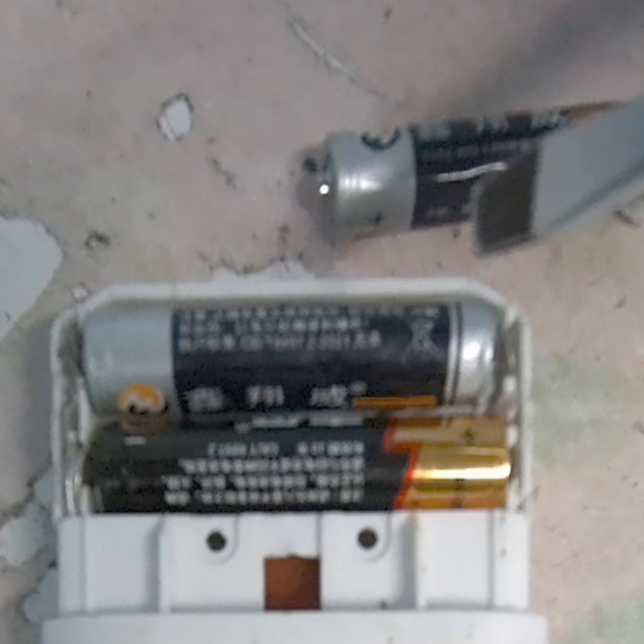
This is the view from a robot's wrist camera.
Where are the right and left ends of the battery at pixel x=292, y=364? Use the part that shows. x=501, y=350 and x=83, y=377
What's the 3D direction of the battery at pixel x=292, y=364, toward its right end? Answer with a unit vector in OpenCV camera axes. (1.00, -0.05, 0.05)
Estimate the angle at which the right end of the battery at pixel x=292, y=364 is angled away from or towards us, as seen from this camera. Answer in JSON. {"direction": "away", "degrees": 1}
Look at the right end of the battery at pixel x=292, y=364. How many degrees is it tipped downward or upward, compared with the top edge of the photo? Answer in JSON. {"direction": "up", "degrees": 4}
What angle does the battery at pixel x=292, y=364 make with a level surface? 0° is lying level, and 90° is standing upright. 4°.
